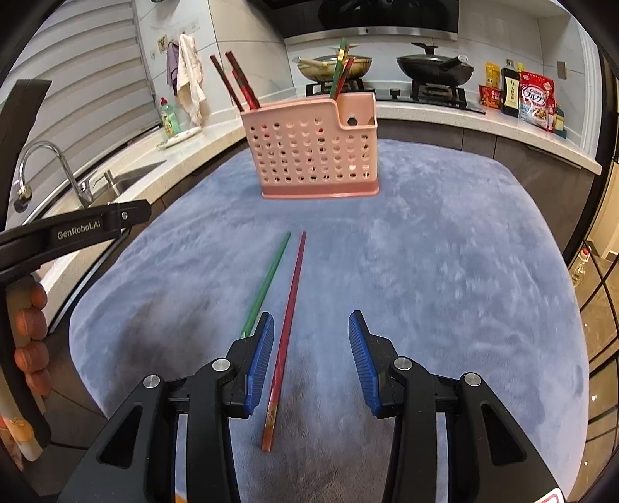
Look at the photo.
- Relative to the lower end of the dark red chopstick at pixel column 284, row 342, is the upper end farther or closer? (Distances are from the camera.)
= Farther
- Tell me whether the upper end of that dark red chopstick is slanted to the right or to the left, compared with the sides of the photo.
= To the right
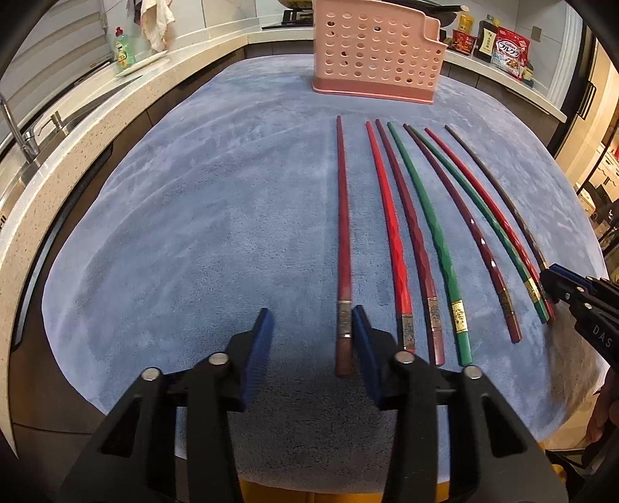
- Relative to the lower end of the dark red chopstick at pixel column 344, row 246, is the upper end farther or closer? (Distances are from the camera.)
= Farther
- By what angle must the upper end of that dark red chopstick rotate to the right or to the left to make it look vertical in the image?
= Turn it 1 degree to the right
